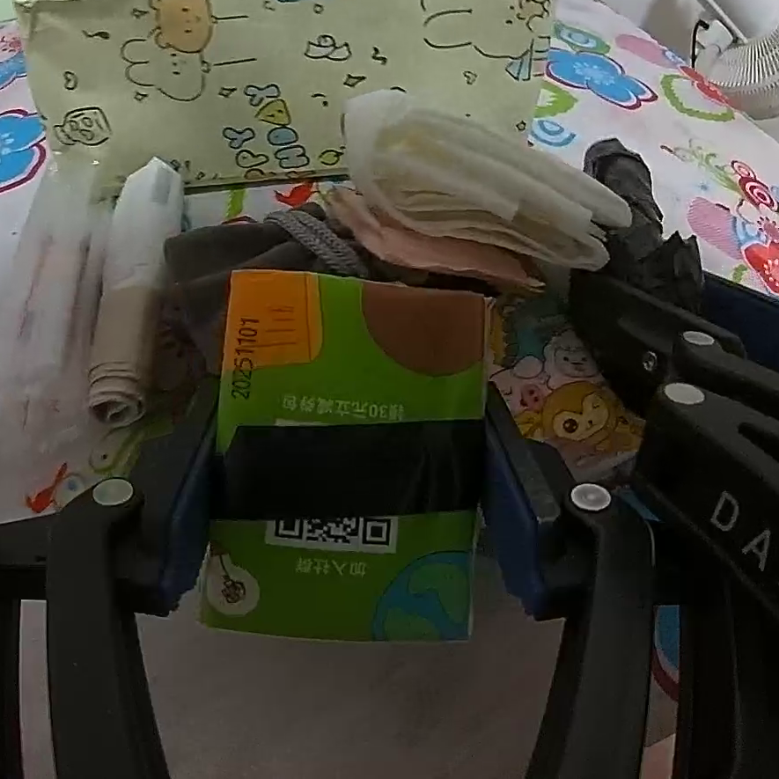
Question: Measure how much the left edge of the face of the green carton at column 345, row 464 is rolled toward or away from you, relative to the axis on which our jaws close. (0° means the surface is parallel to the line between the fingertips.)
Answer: 4 degrees toward me.

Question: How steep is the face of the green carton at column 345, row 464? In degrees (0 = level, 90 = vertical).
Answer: 25 degrees.

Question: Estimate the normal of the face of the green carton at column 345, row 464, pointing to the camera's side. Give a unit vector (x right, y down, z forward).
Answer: [0.16, -0.09, -0.98]

